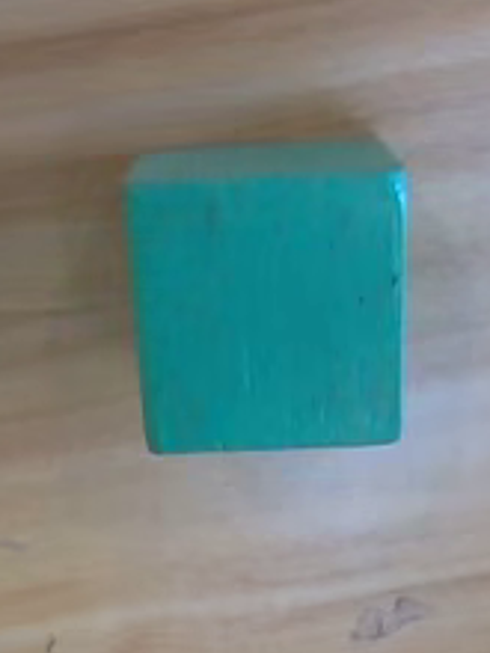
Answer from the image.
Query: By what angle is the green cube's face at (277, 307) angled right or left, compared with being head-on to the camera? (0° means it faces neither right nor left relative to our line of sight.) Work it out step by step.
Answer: Normal (right, down, forward): x=0.00, y=0.23, z=-0.97
Result: right by 1 degree
